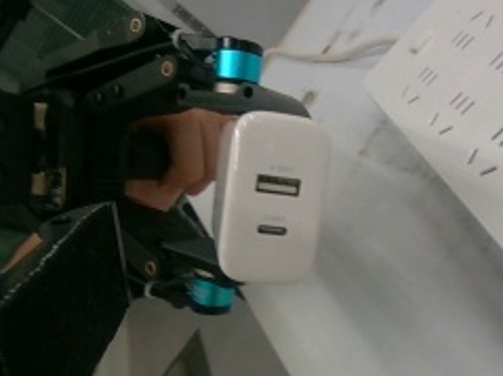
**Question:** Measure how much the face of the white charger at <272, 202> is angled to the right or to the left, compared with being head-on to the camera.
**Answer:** right by 7°

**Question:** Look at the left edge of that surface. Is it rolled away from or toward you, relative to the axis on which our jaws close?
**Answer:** toward

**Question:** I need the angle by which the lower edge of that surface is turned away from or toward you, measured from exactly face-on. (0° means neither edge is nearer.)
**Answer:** away by 7°

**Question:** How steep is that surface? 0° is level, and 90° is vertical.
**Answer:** 74°

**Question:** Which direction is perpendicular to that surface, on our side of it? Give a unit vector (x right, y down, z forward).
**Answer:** (0.08, 0.08, -0.99)

